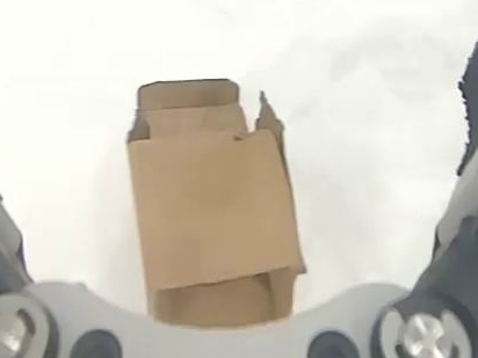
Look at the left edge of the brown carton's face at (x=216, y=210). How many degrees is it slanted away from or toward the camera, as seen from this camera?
Toward by 1°.
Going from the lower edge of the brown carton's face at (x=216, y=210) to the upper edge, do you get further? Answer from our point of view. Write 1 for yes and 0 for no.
1
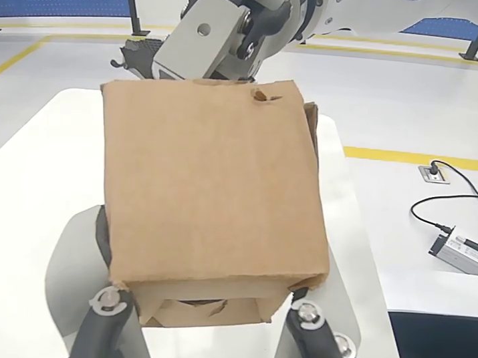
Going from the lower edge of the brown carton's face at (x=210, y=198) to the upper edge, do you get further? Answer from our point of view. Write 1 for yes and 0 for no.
1
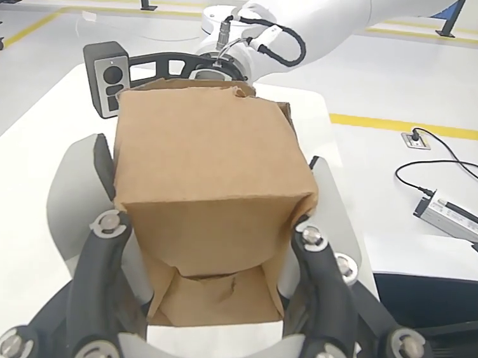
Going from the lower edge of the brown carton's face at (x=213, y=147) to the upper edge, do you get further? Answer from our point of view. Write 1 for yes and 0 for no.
1
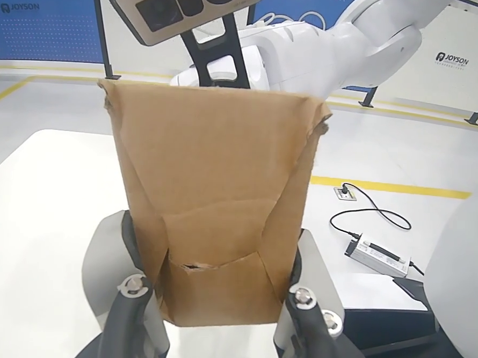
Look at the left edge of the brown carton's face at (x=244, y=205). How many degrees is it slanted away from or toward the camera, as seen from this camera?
Toward by 6°.
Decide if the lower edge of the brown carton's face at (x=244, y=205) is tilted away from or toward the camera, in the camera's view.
Away.
